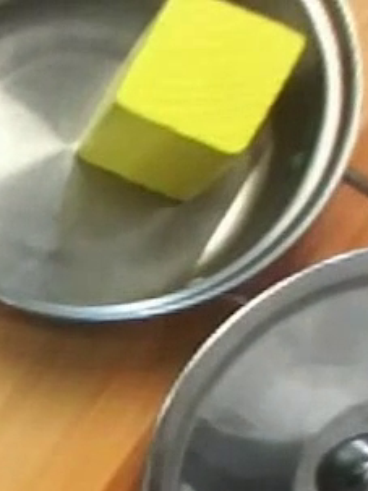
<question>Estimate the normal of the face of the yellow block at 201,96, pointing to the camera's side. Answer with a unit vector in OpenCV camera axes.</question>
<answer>x=0.26, y=-0.32, z=-0.91</answer>
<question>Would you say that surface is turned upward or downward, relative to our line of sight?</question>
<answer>upward</answer>
